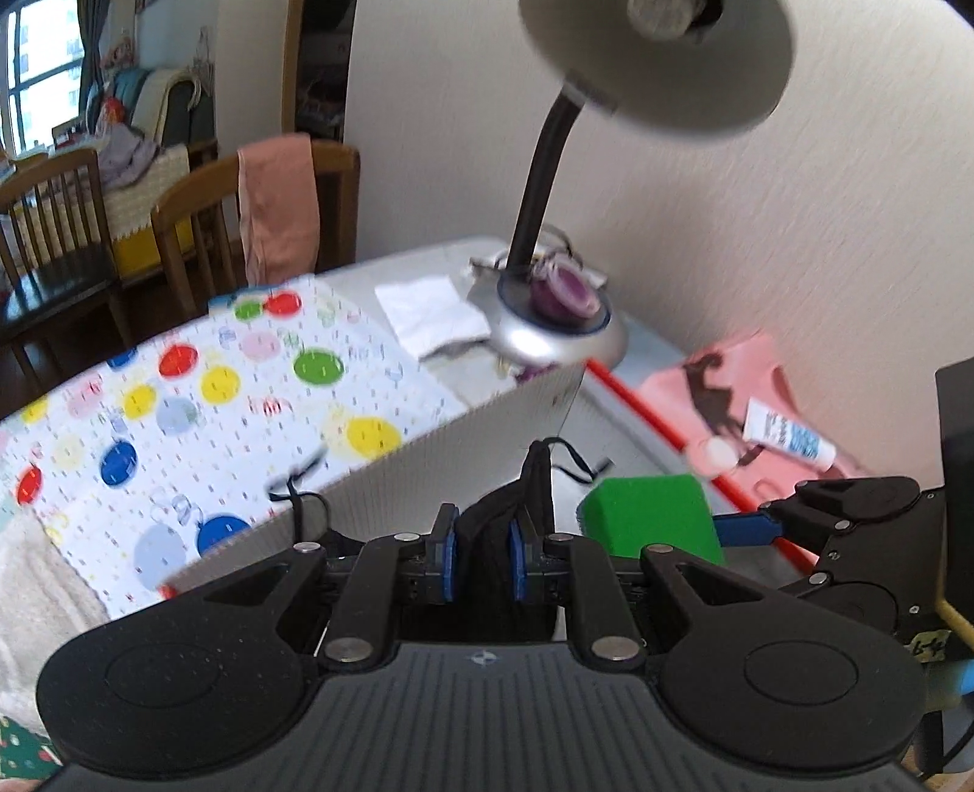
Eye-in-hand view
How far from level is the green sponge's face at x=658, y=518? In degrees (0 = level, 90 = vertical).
5 degrees
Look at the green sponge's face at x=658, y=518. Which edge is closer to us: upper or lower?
the lower edge
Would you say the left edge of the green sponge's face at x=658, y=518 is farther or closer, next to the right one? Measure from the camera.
closer
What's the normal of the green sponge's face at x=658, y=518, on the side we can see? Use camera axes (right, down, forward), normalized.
x=0.17, y=-0.60, z=-0.78
